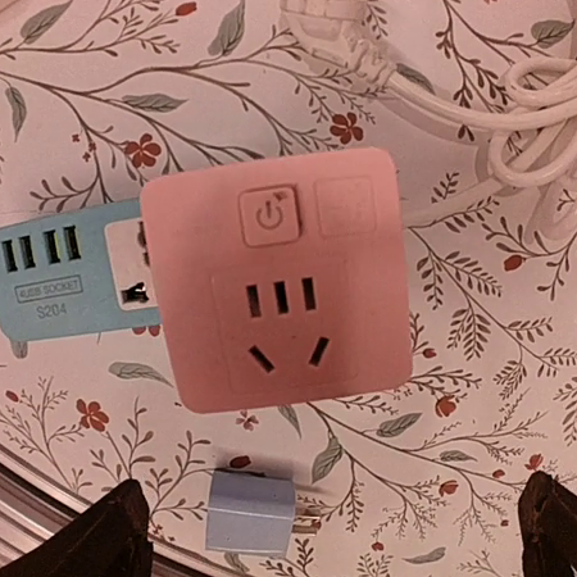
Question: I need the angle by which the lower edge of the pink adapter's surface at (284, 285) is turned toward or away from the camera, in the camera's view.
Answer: away by 12°

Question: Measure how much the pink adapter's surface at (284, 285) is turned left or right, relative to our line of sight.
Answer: left by 1°

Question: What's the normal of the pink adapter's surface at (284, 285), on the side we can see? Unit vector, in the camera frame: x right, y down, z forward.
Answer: [0.00, 0.21, -0.98]

